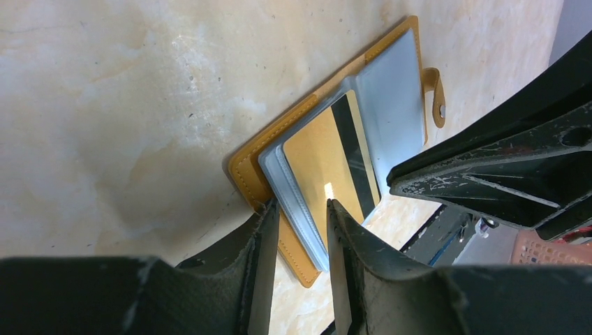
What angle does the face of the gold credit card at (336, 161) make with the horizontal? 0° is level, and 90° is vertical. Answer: 2°
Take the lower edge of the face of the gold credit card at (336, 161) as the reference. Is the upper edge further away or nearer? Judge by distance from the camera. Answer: nearer
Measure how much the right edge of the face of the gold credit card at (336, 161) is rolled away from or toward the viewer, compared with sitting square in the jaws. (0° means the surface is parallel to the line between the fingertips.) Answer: 42° away
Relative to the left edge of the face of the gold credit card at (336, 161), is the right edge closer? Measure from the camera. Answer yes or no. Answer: no
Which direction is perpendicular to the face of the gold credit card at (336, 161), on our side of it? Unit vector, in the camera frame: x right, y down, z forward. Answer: [0.66, 0.23, -0.72]
